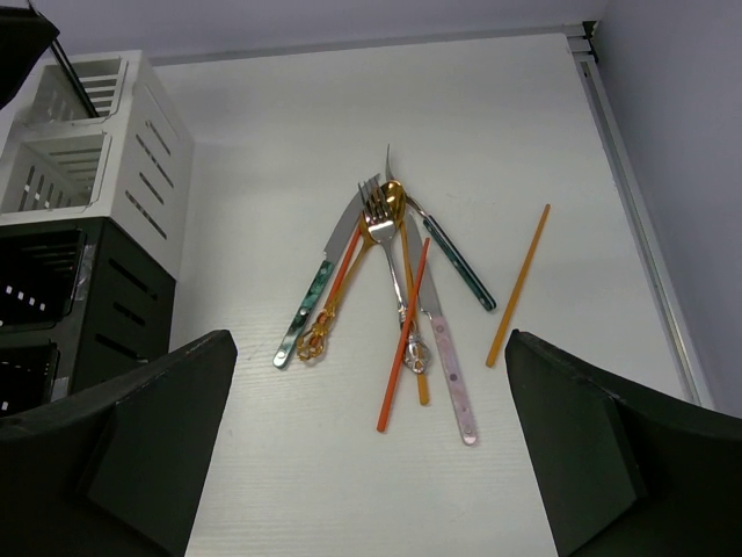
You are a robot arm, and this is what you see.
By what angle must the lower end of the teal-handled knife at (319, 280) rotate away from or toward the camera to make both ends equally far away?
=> Turn it away from the camera by 21°.
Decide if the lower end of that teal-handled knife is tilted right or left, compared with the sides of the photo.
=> Left.
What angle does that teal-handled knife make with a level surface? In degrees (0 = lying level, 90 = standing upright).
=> 2°.
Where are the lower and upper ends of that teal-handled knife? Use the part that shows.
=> (278, 367) and (360, 194)
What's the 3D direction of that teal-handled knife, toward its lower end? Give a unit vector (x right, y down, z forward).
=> [-0.36, 0.85, -0.39]
